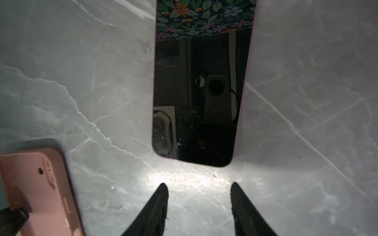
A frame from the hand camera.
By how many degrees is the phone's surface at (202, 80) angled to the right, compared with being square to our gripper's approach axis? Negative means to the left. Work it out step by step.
Normal (right, down, forward): [-0.20, 0.16, -0.97]
Fingers: [0.05, -0.47, 0.88]
Result: -9
